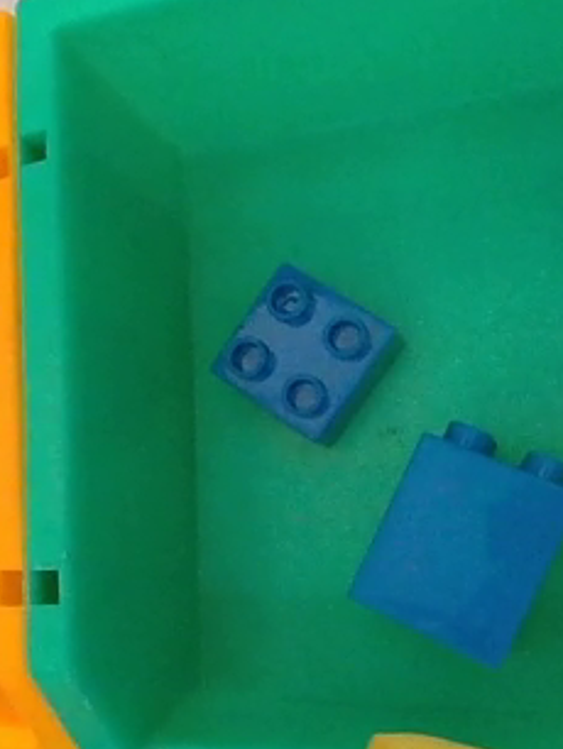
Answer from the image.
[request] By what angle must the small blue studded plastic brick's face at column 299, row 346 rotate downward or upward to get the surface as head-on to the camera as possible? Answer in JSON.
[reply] {"turn": "down", "degrees": 10}
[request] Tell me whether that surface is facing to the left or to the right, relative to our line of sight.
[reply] Left.
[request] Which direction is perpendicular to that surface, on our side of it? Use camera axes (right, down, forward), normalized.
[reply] [-0.23, -0.15, -0.96]
